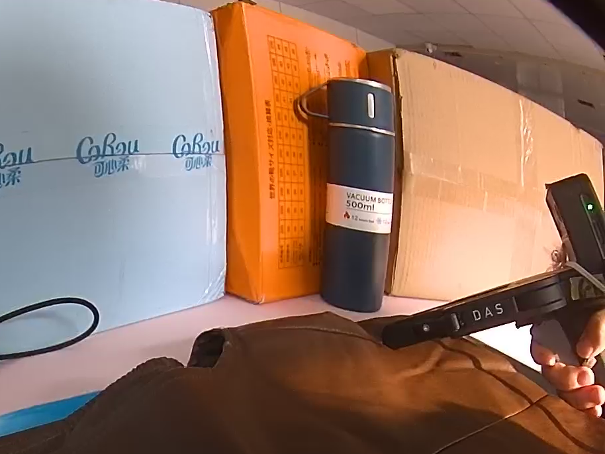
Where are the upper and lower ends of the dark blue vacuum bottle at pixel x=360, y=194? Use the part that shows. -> x=361, y=79 and x=348, y=309
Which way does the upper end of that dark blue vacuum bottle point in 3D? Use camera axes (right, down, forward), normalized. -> [0.10, -0.98, -0.16]
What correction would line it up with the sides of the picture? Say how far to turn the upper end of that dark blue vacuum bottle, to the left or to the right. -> Turn it 3° left
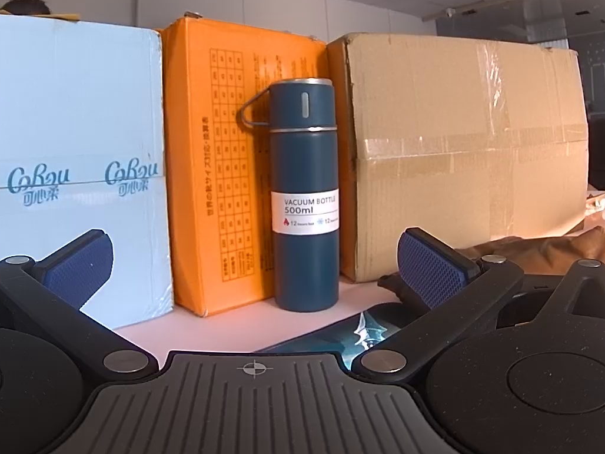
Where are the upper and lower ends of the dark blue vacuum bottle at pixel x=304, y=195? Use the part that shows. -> x=302, y=78 and x=303, y=311
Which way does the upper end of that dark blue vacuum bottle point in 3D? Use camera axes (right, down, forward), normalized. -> [-0.01, -0.98, -0.20]
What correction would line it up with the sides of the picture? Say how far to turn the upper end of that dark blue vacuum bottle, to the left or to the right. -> 0°
